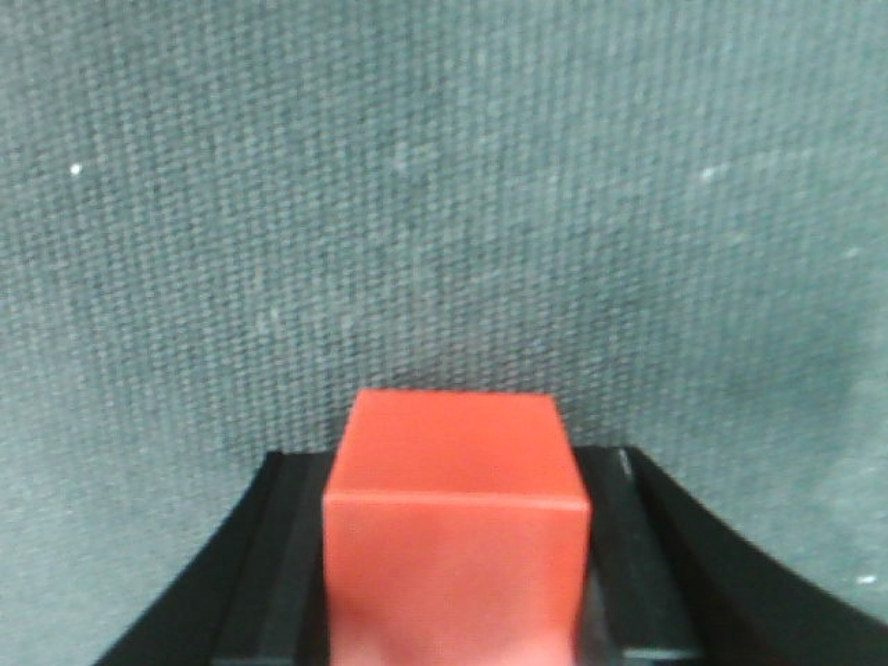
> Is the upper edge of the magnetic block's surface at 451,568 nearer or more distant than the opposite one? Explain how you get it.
Normal (right, down, forward): x=0.03, y=0.31, z=-0.95
Result: nearer
